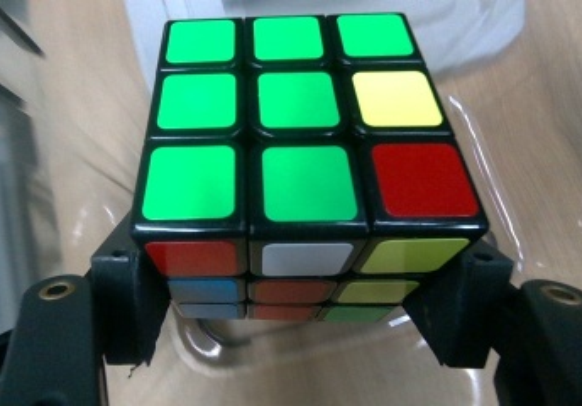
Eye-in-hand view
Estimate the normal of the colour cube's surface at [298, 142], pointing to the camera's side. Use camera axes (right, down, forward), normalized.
(0.07, -0.44, -0.89)

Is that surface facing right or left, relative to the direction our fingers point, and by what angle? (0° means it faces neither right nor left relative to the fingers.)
4 deg left.

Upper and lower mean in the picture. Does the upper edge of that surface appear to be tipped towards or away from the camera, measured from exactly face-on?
Away from the camera.

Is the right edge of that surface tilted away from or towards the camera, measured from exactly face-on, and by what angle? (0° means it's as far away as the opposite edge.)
6 deg away from the camera.

